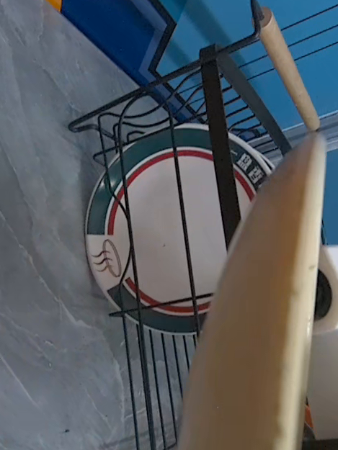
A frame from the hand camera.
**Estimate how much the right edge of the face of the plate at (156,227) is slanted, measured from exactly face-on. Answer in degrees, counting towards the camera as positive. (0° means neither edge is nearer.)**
10

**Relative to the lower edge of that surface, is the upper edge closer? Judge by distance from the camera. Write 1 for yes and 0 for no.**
0

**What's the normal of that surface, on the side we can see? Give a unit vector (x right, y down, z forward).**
(-0.15, -0.22, -0.96)

